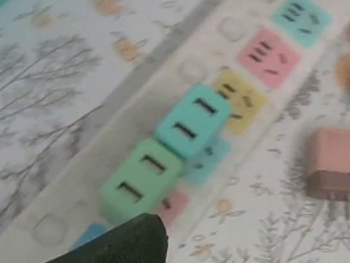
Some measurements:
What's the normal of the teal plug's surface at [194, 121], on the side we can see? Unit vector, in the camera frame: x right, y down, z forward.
(0.15, -0.28, -0.95)

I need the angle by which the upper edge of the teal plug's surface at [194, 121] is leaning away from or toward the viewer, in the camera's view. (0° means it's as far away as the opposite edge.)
18° away from the viewer.

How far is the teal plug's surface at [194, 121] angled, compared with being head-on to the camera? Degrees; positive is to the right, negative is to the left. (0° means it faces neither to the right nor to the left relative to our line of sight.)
11

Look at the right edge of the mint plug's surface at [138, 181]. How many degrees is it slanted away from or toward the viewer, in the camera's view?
3° away from the viewer.

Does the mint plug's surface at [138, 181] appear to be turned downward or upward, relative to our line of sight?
Upward.

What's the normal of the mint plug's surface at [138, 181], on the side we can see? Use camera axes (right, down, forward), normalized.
(0.11, -0.31, -0.94)

